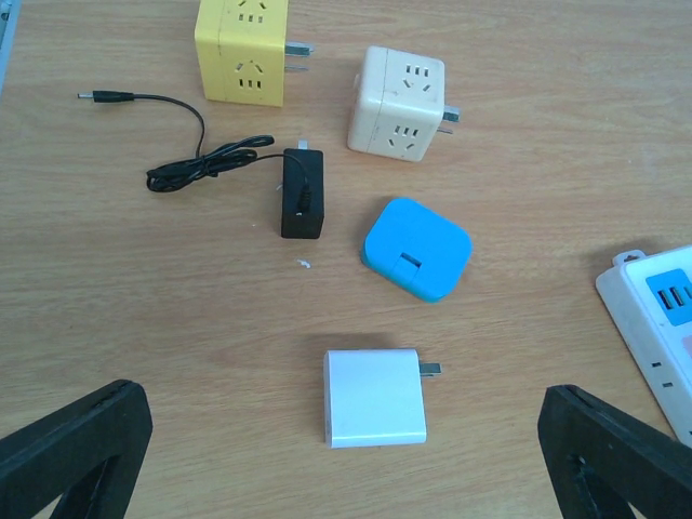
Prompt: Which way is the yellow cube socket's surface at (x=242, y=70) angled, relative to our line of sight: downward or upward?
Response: Downward.

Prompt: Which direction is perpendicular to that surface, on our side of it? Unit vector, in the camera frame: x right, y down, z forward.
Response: (0.00, 0.92, -0.39)

